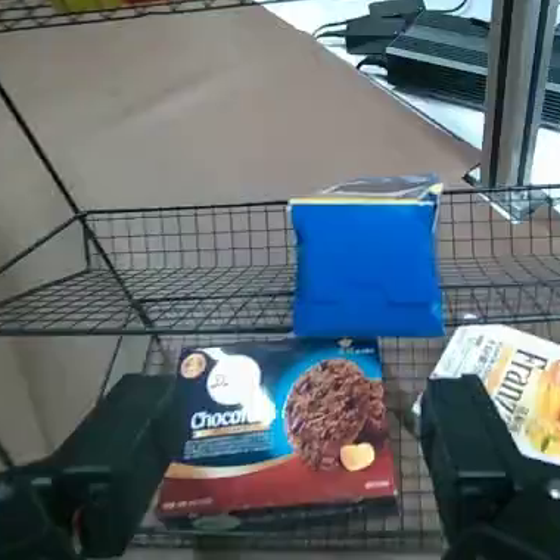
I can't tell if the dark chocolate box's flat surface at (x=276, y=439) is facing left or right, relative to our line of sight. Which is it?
Left
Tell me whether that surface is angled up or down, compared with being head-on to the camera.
Up
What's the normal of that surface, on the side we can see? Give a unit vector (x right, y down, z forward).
(-0.18, -0.61, -0.77)
